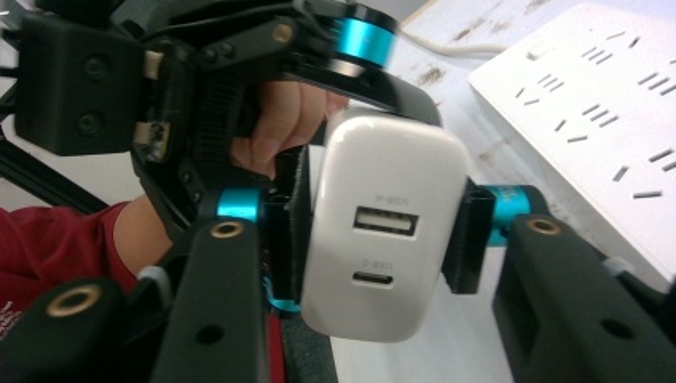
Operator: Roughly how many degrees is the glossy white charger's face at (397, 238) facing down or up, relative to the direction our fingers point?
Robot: up by 3 degrees
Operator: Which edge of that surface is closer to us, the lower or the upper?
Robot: upper
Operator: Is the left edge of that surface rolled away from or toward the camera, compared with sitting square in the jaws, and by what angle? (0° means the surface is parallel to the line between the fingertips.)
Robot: toward by 2 degrees
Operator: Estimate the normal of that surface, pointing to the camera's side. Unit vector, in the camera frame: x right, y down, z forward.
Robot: [0.04, 0.26, -0.97]
